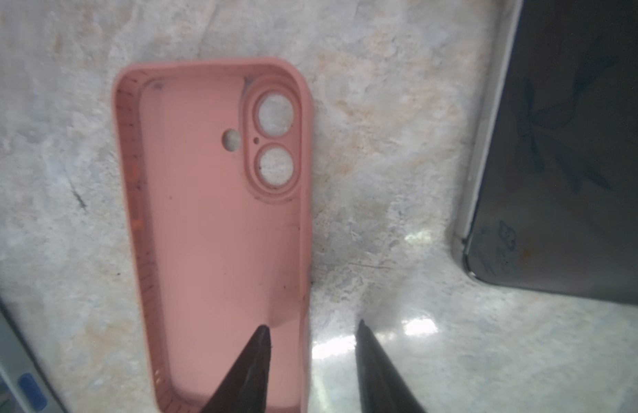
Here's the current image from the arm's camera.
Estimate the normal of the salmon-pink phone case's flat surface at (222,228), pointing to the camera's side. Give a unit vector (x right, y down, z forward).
x=-0.12, y=0.21, z=-0.97
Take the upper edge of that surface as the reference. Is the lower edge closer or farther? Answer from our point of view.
farther
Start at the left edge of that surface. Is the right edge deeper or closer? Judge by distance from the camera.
closer
